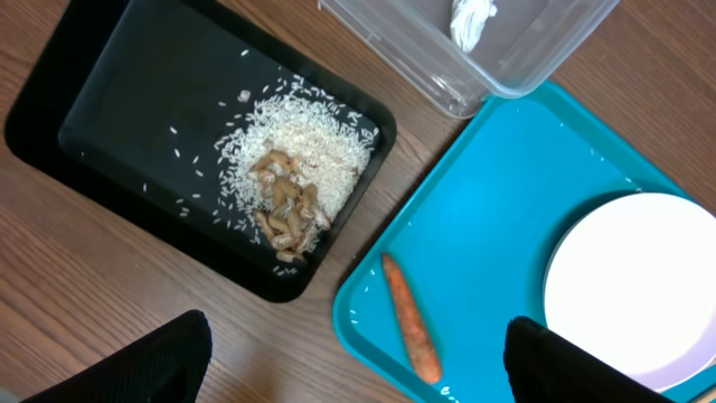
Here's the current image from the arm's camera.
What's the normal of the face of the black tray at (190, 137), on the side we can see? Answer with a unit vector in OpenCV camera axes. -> (0.02, 0.08, -1.00)
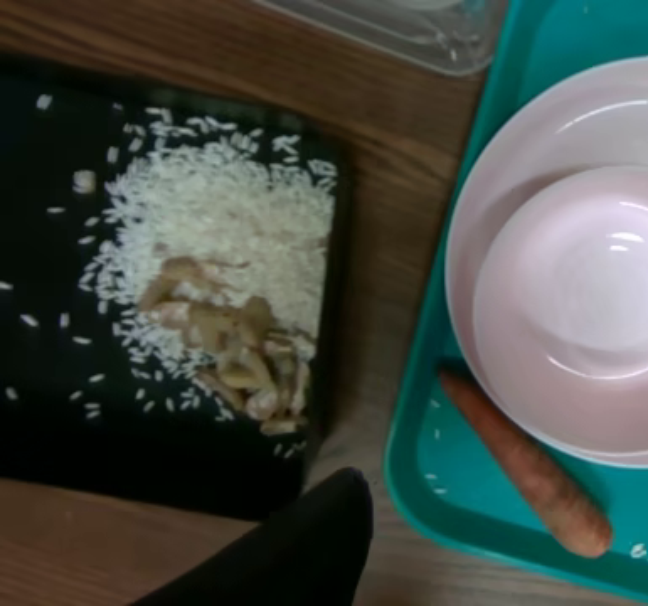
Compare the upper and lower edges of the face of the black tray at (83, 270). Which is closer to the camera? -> the upper edge
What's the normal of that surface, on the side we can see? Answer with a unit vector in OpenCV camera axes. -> (-0.37, 0.22, -0.90)
